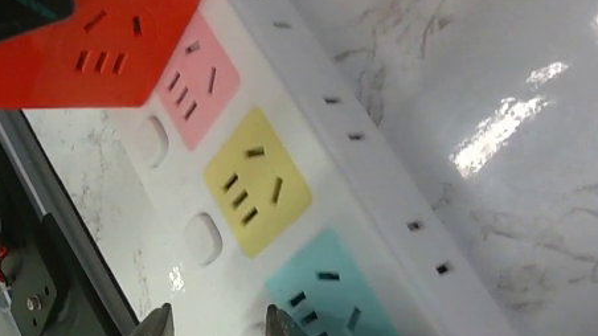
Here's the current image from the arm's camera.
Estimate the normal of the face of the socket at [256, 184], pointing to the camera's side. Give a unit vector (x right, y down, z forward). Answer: [-0.64, 0.06, -0.76]
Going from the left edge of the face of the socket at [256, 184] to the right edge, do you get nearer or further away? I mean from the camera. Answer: nearer
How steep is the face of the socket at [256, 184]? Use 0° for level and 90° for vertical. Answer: 1 degree
